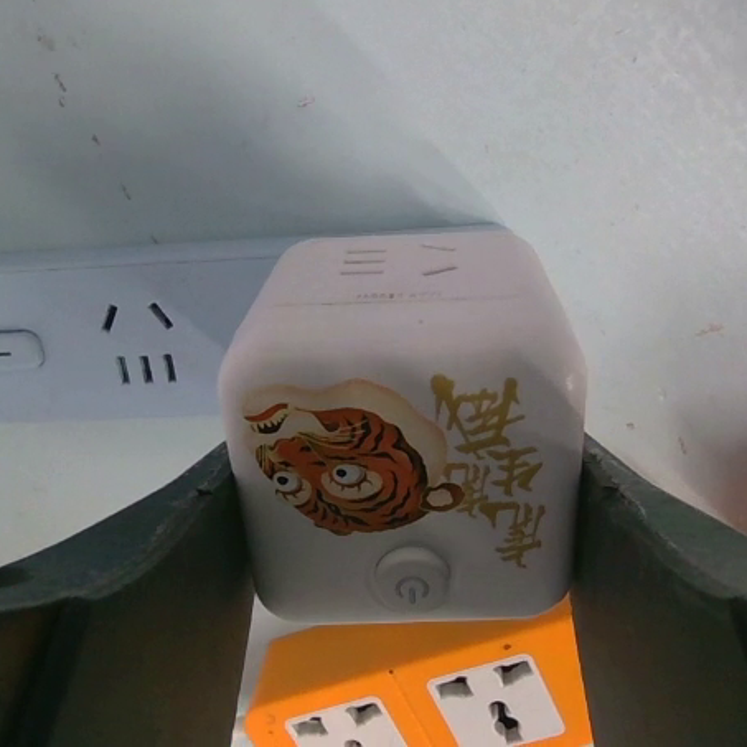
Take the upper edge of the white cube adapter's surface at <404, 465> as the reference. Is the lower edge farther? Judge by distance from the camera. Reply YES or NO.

YES

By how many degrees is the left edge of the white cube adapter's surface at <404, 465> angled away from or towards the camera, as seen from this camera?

Away from the camera by 3°

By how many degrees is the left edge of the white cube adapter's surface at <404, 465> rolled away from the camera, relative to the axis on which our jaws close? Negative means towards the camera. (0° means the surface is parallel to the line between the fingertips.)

1

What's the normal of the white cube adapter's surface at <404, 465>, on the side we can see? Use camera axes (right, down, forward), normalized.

[-0.09, 0.43, -0.90]

